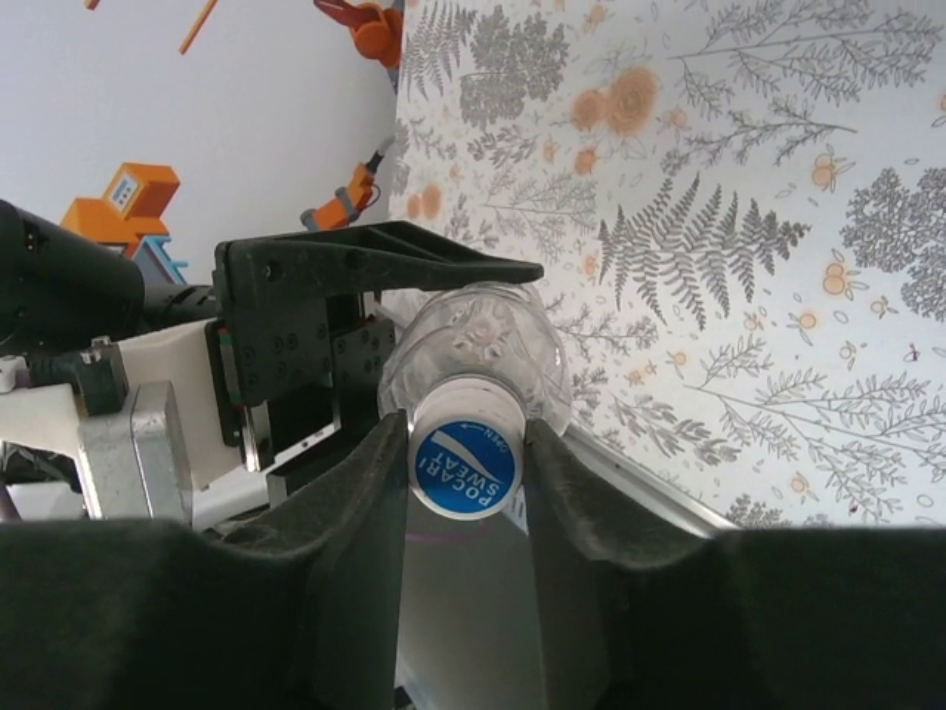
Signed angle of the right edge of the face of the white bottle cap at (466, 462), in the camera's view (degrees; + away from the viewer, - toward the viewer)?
0
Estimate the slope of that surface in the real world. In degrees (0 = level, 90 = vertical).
56 degrees
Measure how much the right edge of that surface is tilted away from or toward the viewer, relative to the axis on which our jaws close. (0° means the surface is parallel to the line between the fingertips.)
Away by 1 degree
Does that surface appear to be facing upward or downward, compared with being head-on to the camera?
Down
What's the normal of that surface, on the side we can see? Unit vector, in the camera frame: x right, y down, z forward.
[0.01, 0.24, -0.97]
